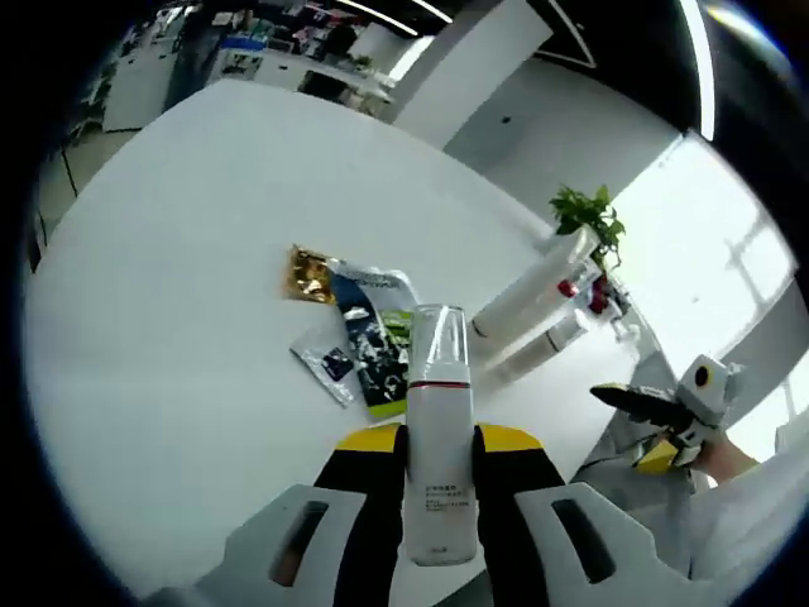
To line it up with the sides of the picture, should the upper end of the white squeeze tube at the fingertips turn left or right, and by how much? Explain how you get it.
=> Ends: upper (437,305); lower (441,566)
Result: turn it 1° right
